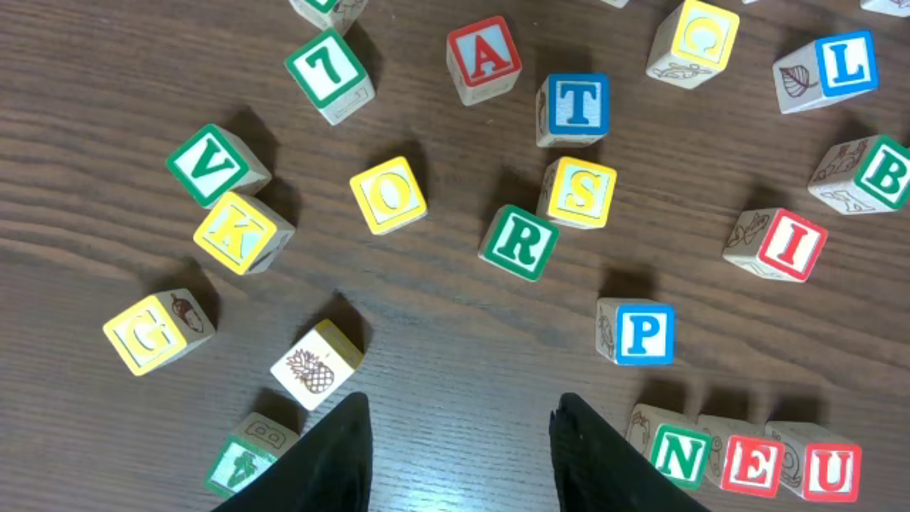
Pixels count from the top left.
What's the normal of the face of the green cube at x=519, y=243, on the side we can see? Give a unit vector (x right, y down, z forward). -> x=0.03, y=0.03, z=-1.00
